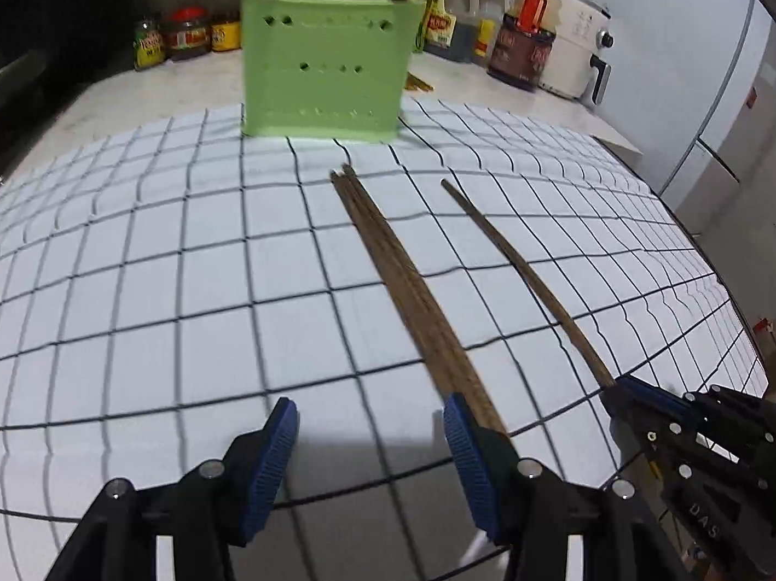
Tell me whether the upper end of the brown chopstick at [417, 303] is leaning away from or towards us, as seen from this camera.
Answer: away from us
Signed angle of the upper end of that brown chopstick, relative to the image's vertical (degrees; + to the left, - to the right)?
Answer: 30
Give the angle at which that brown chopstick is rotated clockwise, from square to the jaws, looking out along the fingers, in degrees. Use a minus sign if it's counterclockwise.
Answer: -31
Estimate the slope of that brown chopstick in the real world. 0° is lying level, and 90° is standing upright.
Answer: 0°
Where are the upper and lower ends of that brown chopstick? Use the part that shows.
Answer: [335, 170] and [492, 440]
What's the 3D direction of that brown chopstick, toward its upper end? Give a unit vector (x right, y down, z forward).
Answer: (-0.42, -0.76, 0.50)
